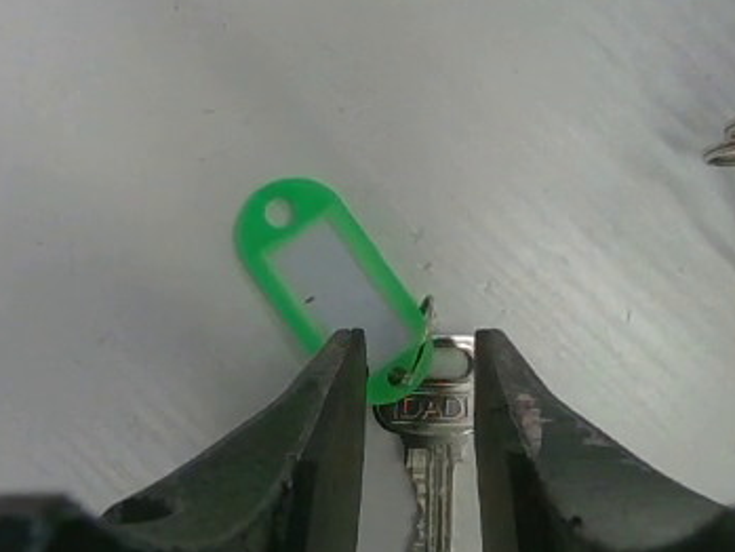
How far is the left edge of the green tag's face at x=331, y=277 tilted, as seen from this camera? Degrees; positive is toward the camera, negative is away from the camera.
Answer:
2
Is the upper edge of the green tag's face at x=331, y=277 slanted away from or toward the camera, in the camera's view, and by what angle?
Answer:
3° away
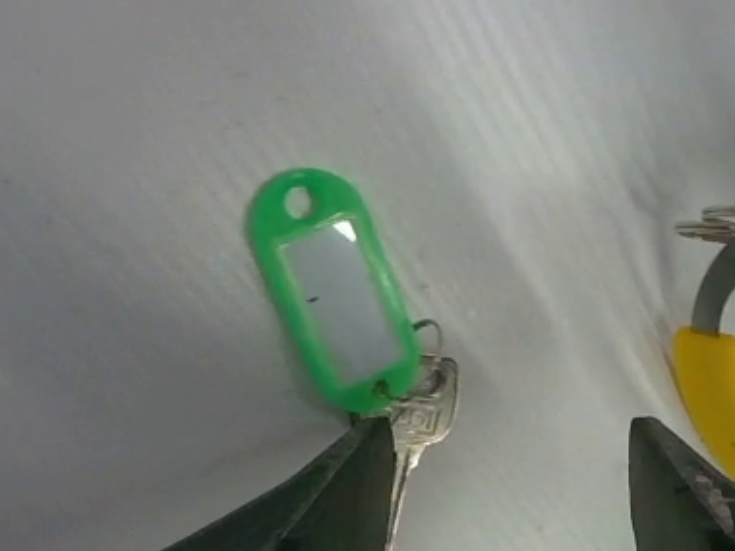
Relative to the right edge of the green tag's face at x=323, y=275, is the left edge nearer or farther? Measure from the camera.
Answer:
Nearer
